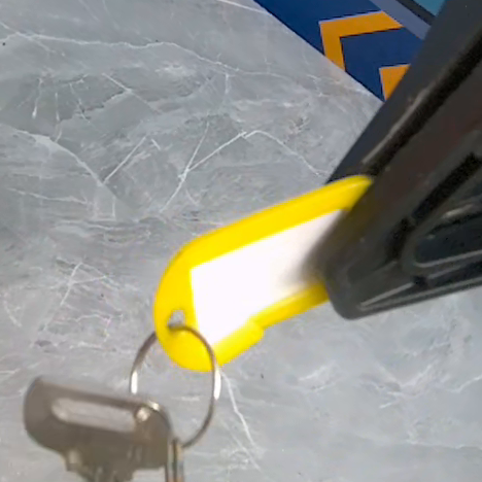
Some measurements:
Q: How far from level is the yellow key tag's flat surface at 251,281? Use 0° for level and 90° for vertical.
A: 71 degrees
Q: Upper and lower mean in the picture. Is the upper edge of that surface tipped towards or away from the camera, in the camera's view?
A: Towards
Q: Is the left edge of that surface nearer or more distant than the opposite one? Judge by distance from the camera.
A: Nearer
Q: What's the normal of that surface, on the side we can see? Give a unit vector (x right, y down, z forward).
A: (0.46, 0.50, -0.73)
